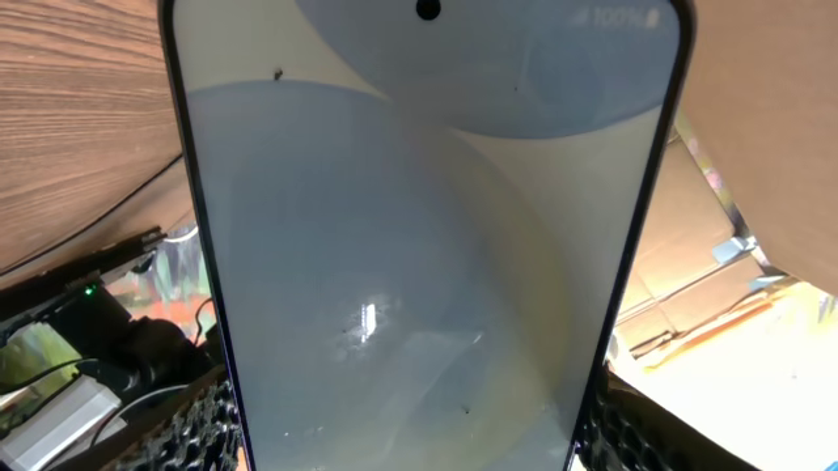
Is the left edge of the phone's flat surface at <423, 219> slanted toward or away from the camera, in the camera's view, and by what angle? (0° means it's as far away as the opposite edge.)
0 degrees
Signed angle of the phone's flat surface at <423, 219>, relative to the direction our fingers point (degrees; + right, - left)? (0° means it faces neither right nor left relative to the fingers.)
0
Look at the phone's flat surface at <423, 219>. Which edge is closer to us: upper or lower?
the upper edge
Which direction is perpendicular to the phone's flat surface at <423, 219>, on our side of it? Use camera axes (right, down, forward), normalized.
(0.00, 0.40, -0.92)
